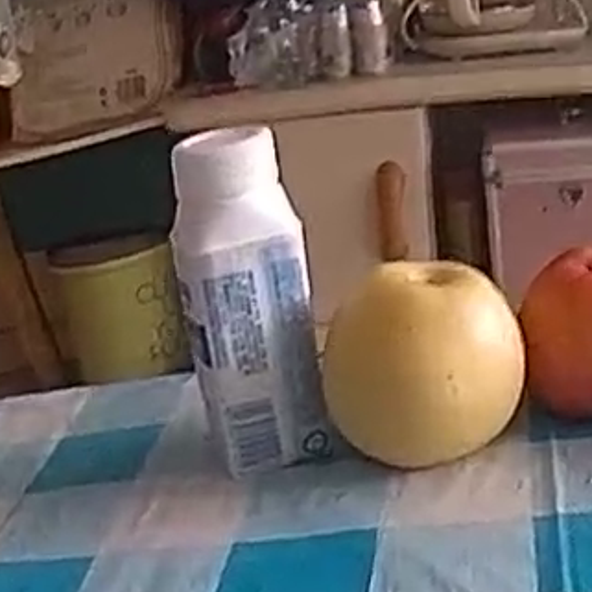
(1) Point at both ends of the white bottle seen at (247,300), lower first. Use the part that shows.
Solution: (281,470) and (219,130)
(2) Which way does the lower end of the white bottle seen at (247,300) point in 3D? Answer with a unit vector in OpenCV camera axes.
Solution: (0.18, 0.95, 0.25)
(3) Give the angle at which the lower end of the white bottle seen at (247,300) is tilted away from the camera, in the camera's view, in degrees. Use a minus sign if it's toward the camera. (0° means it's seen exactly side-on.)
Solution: 14
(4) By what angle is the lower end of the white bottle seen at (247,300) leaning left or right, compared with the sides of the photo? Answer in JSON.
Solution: {"direction": "right", "degrees": 10}
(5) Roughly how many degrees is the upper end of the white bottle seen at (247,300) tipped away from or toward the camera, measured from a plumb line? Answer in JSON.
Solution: {"direction": "away", "degrees": 4}
